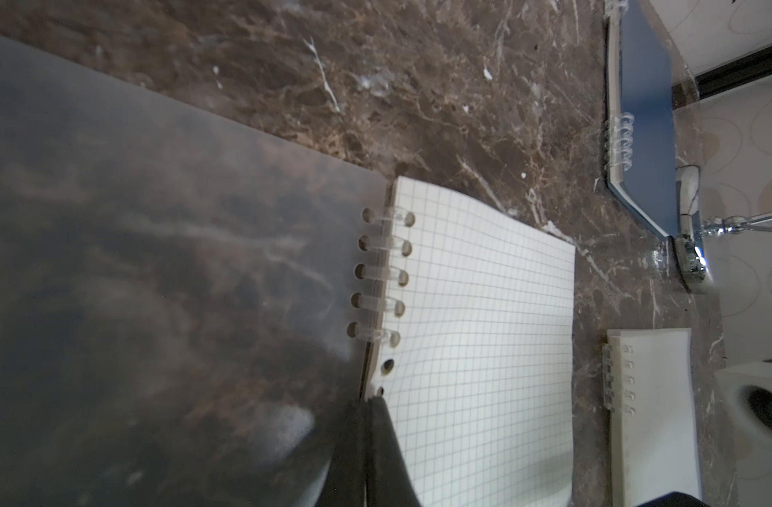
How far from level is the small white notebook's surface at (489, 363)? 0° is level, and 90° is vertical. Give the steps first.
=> Normal (right, down, forward): [0.59, -0.06, -0.81]
Up: [0.58, -0.08, -0.81]
Result: 1°
